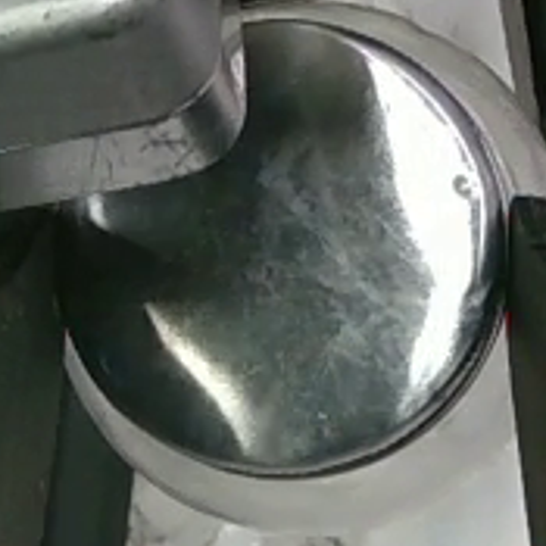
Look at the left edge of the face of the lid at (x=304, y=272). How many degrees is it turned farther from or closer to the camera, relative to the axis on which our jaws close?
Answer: 8° farther
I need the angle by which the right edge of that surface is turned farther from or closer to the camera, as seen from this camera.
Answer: 10° closer
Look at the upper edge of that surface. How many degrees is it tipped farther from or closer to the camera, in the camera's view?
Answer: 2° farther
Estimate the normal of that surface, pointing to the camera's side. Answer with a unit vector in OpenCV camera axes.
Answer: (-0.19, -0.04, -0.98)
